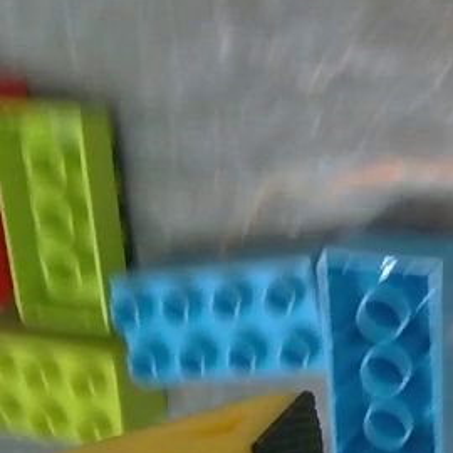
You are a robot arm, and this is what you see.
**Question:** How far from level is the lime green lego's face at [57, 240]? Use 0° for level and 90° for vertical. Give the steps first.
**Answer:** Normal (right, down, forward): x=-0.50, y=0.30, z=-0.81
Up: x=-0.57, y=0.29, z=-0.77
Result: 5°

